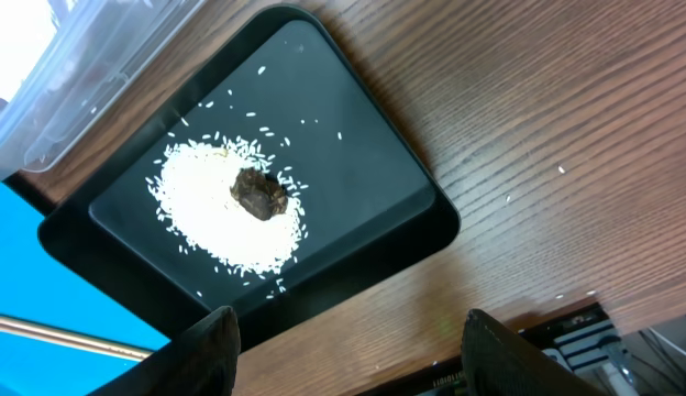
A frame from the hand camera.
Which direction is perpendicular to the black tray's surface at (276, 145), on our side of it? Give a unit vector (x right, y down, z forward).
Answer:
[-0.06, 0.51, -0.86]
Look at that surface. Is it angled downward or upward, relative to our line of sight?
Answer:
downward
